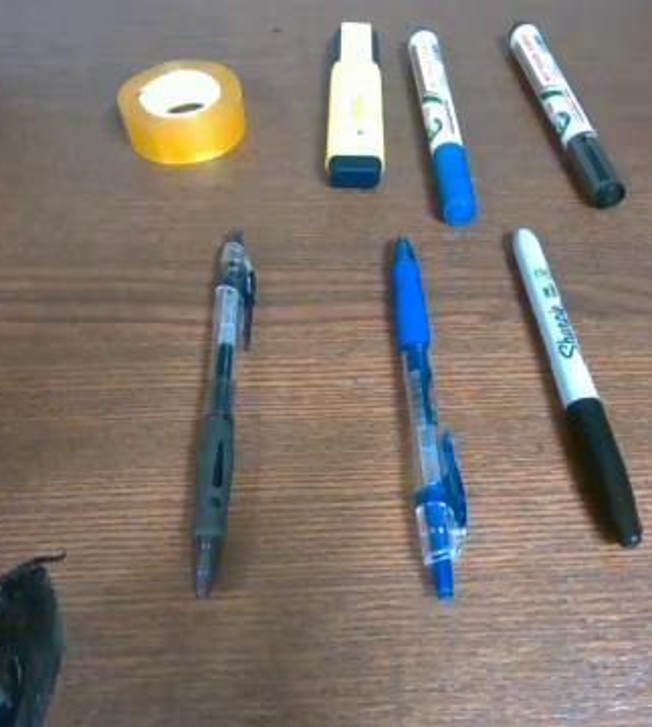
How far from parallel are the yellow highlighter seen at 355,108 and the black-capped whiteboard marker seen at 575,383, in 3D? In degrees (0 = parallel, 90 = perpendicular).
7°
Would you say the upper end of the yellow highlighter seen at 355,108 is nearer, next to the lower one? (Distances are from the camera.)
no
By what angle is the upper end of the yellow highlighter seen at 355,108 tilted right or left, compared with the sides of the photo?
0°
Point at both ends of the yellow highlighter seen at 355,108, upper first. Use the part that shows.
355,23 and 355,186
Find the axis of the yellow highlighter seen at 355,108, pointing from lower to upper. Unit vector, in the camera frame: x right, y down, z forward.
x=0.02, y=-0.83, z=0.55
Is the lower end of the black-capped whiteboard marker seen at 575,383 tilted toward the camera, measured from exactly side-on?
yes
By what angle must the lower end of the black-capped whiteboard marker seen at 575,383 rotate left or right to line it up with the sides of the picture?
turn it 20° left
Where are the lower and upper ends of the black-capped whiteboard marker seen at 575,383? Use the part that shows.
632,545 and 520,229
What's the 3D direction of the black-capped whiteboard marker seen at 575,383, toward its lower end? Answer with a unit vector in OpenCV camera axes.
x=0.10, y=0.84, z=-0.54
